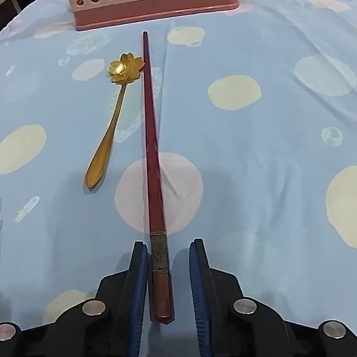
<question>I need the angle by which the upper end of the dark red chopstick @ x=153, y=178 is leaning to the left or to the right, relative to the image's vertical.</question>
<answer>To the left by 4°</answer>
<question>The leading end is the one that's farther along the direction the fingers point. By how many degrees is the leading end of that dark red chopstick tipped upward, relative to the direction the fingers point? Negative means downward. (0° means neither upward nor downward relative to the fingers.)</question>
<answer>38</answer>
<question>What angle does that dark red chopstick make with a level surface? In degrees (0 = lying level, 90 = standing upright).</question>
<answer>1°</answer>
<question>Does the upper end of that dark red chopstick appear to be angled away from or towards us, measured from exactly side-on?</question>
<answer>Away from us</answer>
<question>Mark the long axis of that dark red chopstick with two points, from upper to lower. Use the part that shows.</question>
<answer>x=145, y=31 and x=165, y=324</answer>
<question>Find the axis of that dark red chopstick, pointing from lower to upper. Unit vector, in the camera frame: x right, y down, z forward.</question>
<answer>x=-0.10, y=-0.80, z=0.59</answer>
